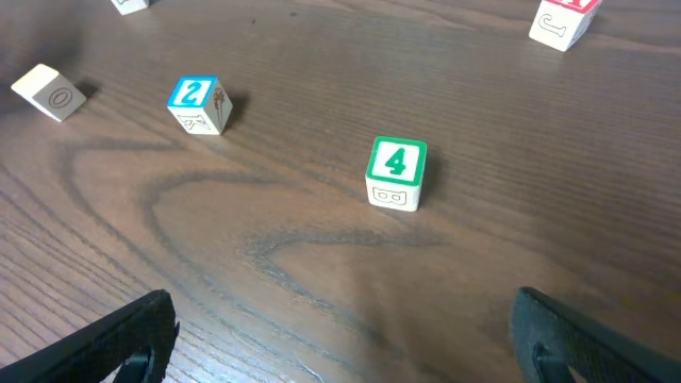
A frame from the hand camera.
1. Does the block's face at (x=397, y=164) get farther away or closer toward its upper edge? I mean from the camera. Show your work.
Normal (right, down, forward): x=-0.16, y=-0.46, z=-0.88
Result: Farther away
